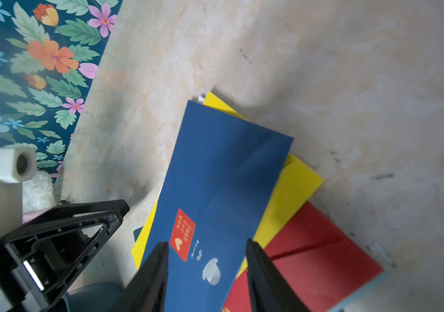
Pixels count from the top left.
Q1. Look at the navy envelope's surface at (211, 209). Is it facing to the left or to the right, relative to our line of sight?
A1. to the left

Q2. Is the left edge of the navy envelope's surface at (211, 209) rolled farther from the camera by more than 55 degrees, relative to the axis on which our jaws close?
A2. nope

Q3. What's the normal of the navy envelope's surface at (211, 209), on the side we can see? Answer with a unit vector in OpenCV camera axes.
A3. [-0.57, -0.06, -0.82]

